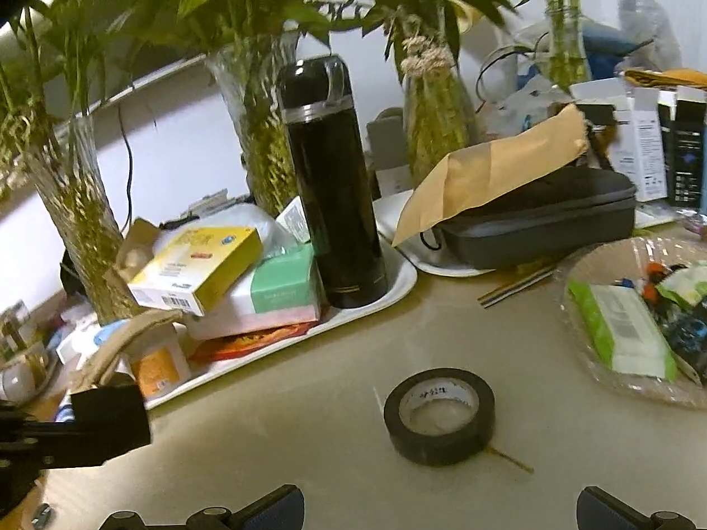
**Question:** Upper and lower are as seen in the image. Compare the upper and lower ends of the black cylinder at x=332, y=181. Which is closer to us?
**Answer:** Upper

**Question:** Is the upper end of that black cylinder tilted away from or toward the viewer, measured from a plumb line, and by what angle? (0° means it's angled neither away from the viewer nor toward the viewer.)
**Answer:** 1 deg toward

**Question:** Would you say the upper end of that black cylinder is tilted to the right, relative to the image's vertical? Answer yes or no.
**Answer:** No

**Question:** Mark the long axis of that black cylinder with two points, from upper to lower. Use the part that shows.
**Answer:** x=310, y=58 and x=360, y=306

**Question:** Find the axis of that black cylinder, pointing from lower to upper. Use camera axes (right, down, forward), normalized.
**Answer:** [-0.20, -0.88, -0.43]

